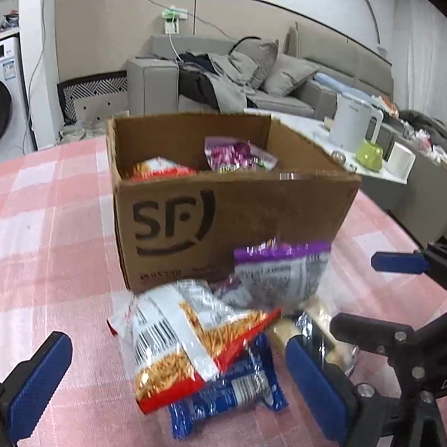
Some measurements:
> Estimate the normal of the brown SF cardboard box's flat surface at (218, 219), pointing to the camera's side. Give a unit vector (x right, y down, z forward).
(0.34, 0.63, -0.70)
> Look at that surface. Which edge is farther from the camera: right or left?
The right edge.
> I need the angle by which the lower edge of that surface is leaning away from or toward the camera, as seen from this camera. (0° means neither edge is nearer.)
Away from the camera by 40 deg.
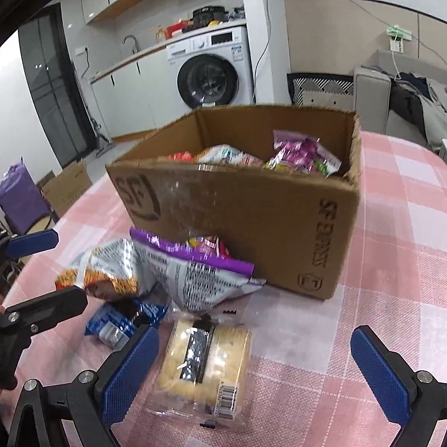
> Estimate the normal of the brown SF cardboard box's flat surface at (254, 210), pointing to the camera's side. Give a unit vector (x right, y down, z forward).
(-0.49, 0.58, -0.65)
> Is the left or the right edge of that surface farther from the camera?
The left edge.
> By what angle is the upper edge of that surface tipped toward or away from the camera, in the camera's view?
Toward the camera by 36 deg.
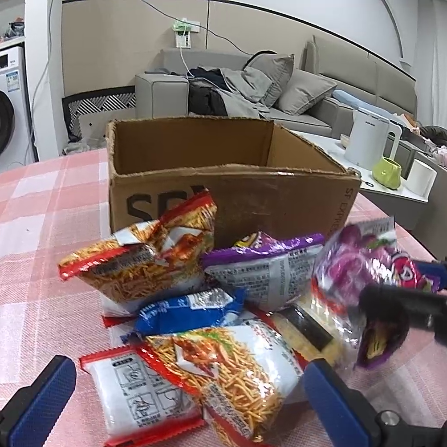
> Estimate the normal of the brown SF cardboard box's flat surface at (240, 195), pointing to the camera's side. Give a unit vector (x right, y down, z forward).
(0.30, 0.49, -0.82)
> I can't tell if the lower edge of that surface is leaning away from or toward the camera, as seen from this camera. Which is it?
Away from the camera.
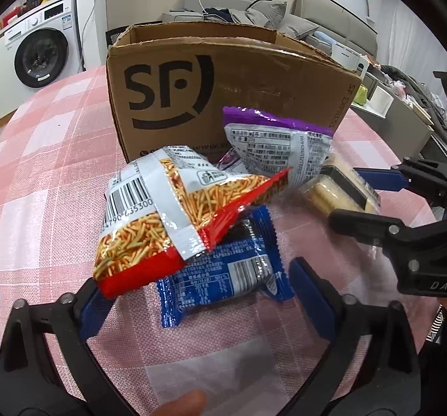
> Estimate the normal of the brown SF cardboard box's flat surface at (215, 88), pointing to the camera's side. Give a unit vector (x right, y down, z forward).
(0.26, 0.84, -0.48)
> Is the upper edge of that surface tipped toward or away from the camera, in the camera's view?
Toward the camera.
